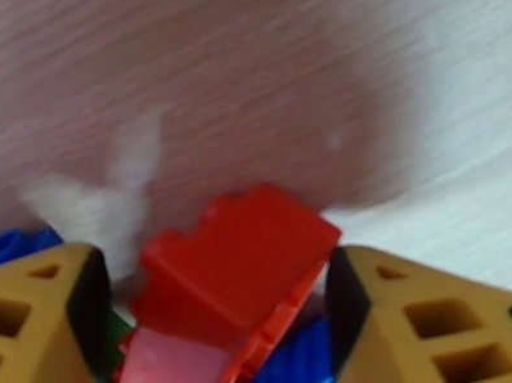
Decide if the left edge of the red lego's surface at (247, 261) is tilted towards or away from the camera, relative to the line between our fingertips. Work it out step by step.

Normal (right, down, forward): (0.23, -0.70, -0.68)
Line between the fingertips: (1.00, -0.01, 0.09)
Result: towards

